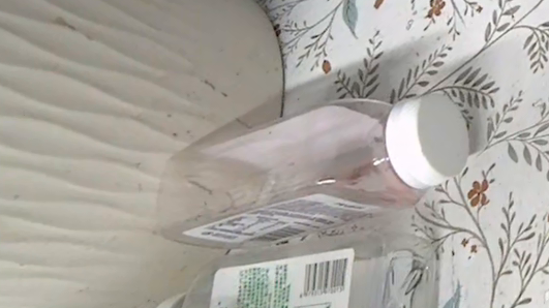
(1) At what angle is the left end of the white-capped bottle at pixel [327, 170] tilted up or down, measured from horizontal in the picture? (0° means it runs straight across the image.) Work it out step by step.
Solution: Ends: left [156, 214]; right [469, 134]
Result: Down by 14°
